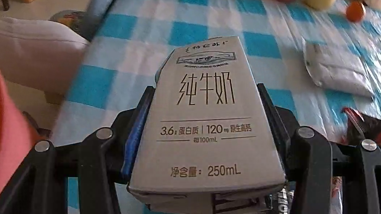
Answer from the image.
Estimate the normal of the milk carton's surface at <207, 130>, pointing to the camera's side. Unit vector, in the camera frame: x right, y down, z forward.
[-0.12, -0.74, -0.66]
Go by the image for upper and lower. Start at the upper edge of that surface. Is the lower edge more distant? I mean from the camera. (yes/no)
no
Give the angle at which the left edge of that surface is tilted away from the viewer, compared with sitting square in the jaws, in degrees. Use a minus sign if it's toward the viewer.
6
